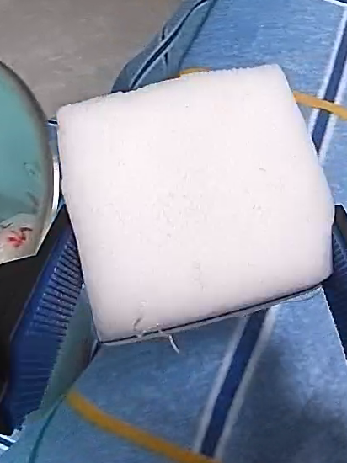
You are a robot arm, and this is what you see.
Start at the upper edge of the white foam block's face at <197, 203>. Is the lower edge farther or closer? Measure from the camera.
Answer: closer
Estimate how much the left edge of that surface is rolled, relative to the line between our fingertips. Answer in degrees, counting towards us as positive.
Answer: 6
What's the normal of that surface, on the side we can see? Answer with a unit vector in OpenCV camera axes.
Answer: (0.07, -0.29, -0.95)
